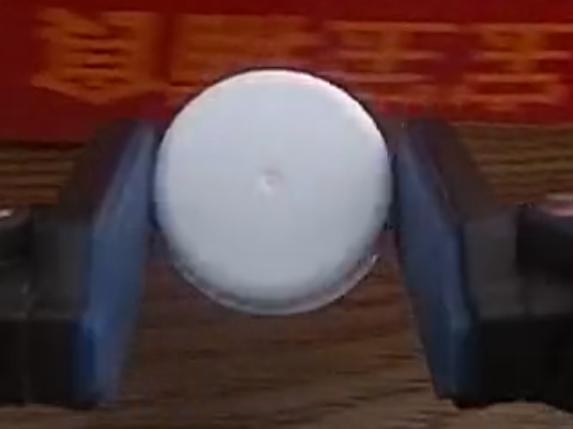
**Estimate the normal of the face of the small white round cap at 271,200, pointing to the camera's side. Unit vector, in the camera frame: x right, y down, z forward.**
[-0.01, -0.05, -1.00]

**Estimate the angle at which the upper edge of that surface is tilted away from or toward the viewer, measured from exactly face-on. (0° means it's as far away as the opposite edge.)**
Away by 3 degrees

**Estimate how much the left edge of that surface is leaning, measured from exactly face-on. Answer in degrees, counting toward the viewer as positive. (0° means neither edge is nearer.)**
-1

